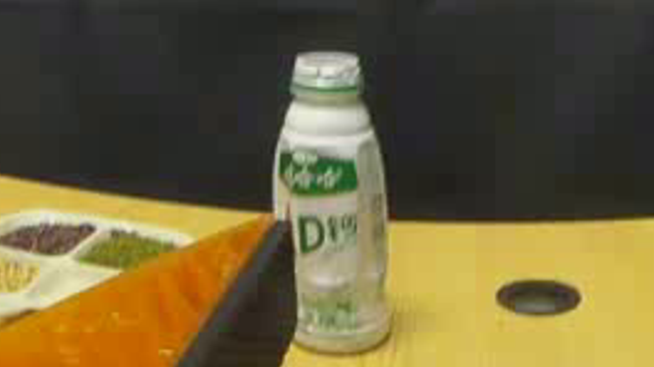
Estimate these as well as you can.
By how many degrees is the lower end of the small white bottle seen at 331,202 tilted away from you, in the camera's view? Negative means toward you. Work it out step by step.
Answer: Ends: lower 347,351; upper 322,52
Axis, upper to lower (right, down, forward): x=0.05, y=0.97, z=0.26
Result: 17
